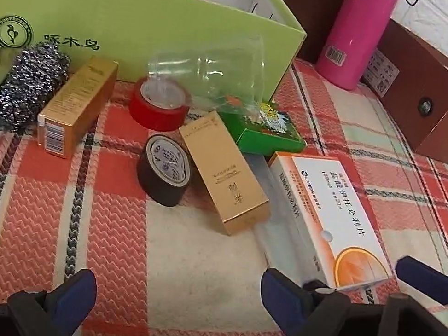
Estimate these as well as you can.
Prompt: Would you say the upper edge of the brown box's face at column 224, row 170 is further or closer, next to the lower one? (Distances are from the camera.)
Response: Further

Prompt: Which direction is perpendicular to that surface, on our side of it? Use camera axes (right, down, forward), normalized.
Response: x=-0.19, y=-0.49, z=-0.85

